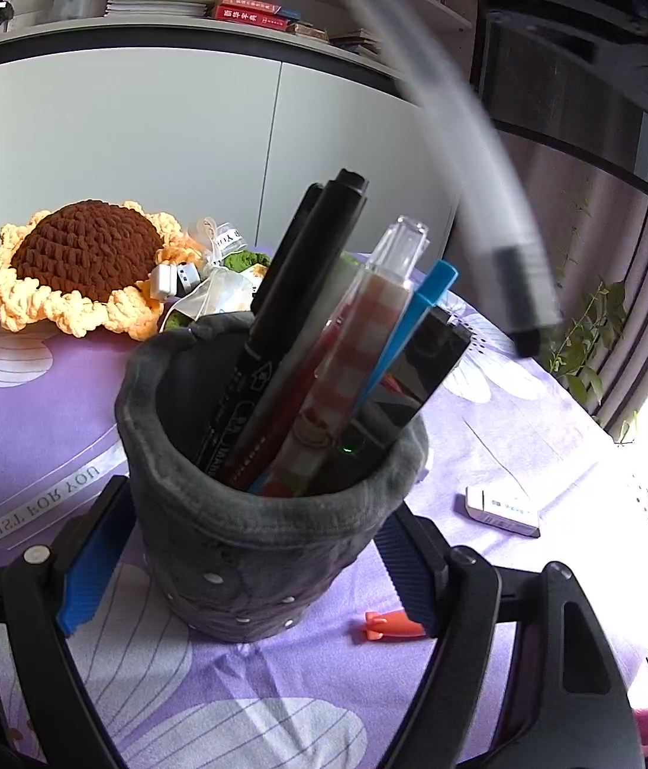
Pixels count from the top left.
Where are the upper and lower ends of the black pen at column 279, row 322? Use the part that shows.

column 356, row 173 and column 203, row 472

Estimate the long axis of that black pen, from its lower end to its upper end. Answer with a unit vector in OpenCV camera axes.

[0.49, -0.80, -0.34]

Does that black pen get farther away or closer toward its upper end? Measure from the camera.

closer

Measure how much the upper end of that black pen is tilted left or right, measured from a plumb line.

16 degrees right

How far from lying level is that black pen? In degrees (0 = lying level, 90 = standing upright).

70 degrees

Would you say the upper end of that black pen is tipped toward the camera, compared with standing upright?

no

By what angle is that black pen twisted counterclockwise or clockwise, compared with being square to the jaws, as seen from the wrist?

25 degrees clockwise

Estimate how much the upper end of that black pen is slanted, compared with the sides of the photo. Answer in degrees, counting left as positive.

-27

